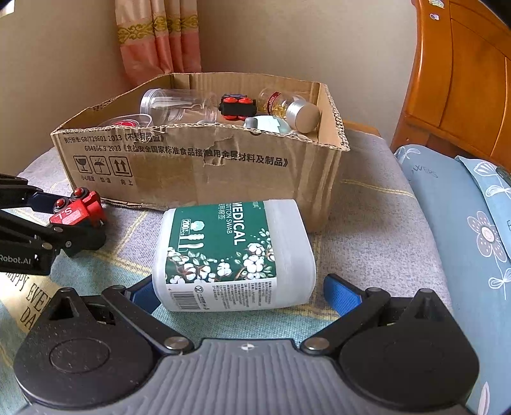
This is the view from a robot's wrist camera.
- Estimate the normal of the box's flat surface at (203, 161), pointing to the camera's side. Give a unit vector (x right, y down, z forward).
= x=-0.18, y=0.63, z=-0.75
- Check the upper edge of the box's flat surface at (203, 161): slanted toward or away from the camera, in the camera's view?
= Toward
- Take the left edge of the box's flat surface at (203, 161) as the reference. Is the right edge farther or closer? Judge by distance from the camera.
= Closer
